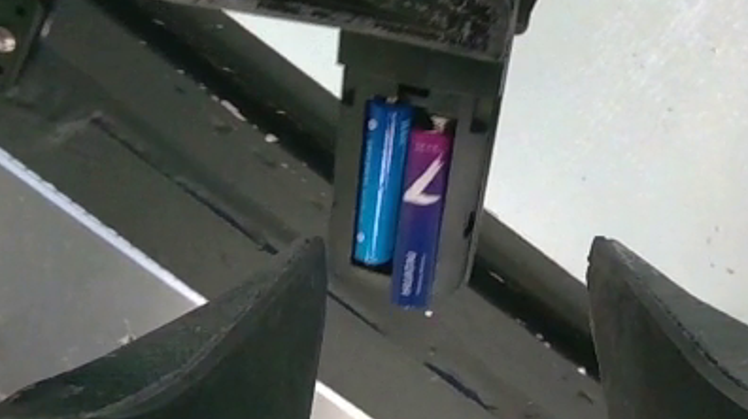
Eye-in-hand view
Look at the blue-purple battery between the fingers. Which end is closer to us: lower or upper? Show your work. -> Ends: upper (434, 119); lower (408, 307)
Axis, lower to upper (right, down, forward): x=0.11, y=-0.95, z=-0.30
Result: Upper.
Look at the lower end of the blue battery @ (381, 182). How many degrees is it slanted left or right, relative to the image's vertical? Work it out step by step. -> Ends: lower (371, 265); upper (391, 99)
Result: Left by 7 degrees.
